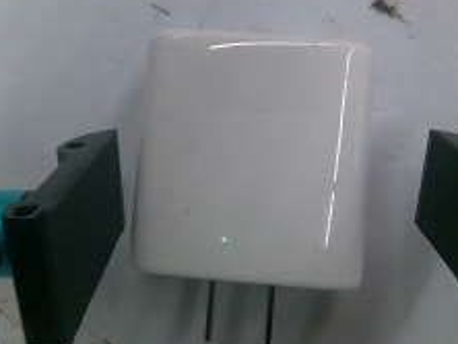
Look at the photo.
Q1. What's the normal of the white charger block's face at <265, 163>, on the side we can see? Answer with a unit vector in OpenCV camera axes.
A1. [-0.03, -0.02, -1.00]

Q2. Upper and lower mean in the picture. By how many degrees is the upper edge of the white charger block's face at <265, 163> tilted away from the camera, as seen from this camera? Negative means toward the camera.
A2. 2

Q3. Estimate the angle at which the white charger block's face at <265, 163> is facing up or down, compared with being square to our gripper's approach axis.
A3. 21 degrees up

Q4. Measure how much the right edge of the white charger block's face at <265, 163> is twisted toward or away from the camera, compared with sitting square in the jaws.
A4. 2 degrees toward the camera

